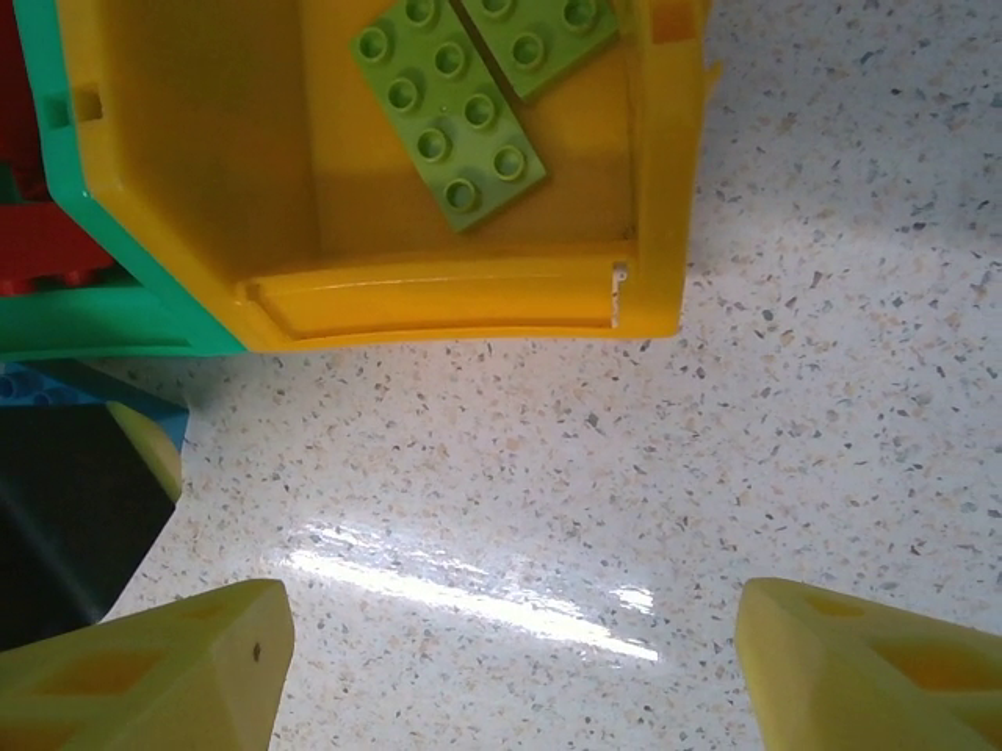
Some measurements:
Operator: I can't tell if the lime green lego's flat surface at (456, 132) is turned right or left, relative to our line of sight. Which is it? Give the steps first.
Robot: Normal (right, down, forward): (-0.18, 0.20, -0.96)
Result: left
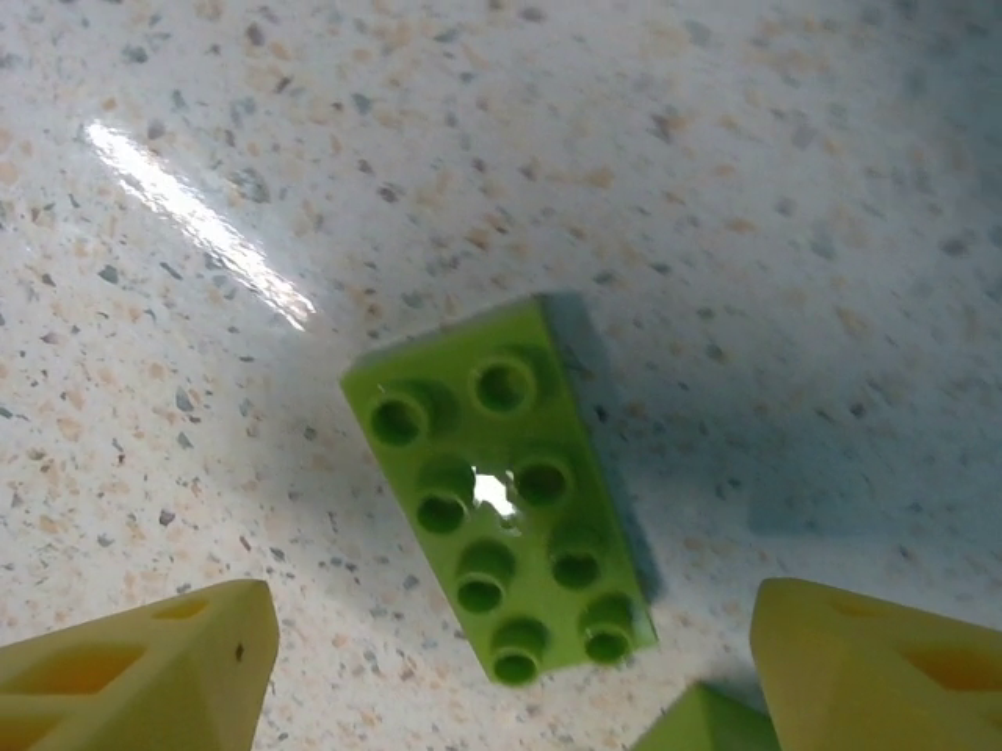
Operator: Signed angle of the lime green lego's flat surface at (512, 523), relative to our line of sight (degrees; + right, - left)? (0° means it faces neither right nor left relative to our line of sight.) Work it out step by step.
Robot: Normal (right, down, forward): (-0.06, 0.35, -0.94)
Result: -3
